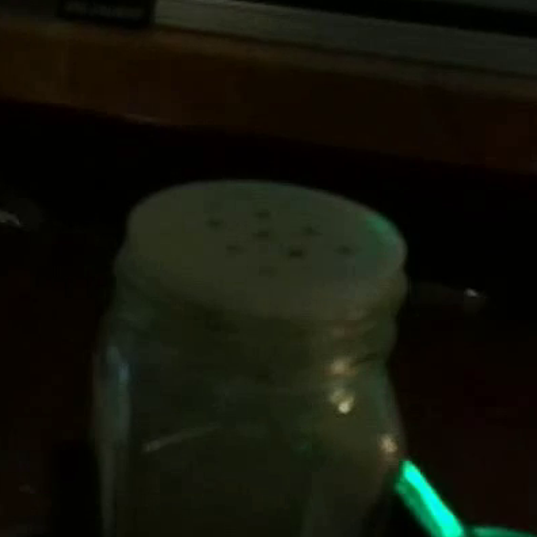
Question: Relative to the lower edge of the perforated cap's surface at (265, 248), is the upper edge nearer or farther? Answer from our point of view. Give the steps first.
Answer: Normal (right, down, forward): x=0.15, y=-0.88, z=-0.45
Result: Farther

